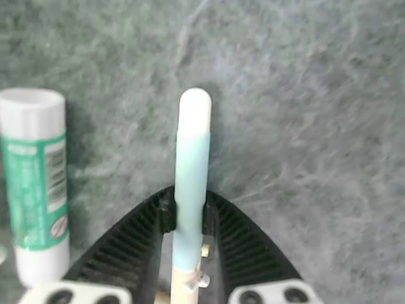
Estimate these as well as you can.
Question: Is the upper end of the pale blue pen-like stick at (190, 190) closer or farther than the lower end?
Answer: Closer.

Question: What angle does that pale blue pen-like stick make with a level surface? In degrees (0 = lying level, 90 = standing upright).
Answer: 2 deg.

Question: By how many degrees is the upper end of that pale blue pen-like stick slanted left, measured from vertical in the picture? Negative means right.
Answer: -3

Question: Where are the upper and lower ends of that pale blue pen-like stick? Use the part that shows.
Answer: (196, 88) and (183, 303)

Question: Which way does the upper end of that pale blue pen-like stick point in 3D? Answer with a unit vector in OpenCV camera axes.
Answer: x=0.07, y=-0.94, z=-0.33

